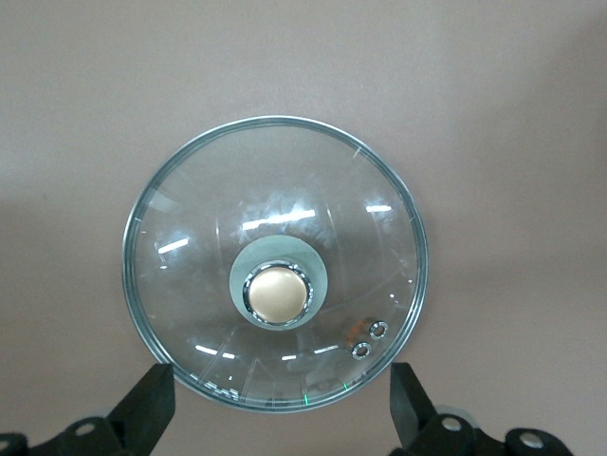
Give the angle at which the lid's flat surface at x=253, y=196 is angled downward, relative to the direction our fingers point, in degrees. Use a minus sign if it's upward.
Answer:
2
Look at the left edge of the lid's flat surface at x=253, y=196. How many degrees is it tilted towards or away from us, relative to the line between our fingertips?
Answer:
towards us by 3 deg
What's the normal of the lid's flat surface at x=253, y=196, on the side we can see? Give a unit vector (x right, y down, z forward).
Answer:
(0.04, 0.11, -0.99)
